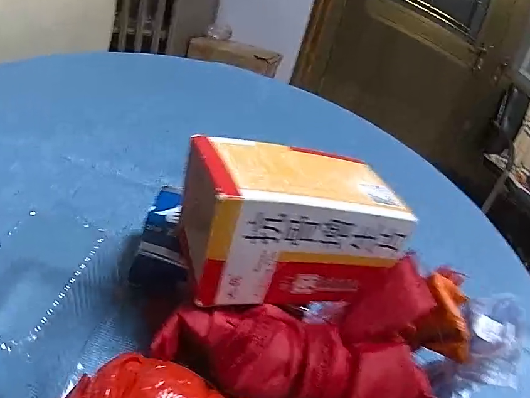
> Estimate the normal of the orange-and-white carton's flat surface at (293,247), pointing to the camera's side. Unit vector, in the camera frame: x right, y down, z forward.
x=0.32, y=0.48, z=-0.82
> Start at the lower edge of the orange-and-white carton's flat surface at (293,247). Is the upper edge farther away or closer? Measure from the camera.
Closer.
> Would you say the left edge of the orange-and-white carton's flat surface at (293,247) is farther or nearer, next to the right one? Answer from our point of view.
Nearer.
